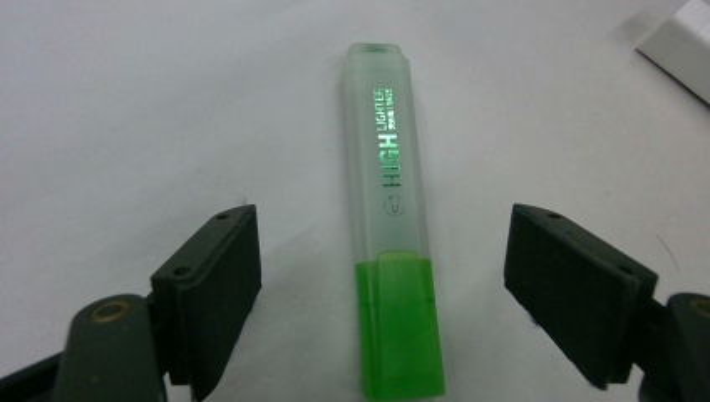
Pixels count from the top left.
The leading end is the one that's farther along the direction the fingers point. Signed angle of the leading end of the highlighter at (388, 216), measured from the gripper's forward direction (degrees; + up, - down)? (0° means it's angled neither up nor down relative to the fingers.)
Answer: 56
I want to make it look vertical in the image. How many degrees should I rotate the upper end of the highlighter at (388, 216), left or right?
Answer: turn it right by 4 deg
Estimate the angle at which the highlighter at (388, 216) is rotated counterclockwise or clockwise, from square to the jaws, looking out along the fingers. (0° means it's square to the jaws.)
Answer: counterclockwise by 3 deg
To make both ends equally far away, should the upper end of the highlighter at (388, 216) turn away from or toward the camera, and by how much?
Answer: turn it toward the camera by 18 deg
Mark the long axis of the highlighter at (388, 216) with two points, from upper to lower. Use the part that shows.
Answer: (375, 41) and (402, 400)
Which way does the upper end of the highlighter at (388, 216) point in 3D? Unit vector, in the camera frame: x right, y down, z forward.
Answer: [-0.05, -0.96, 0.29]
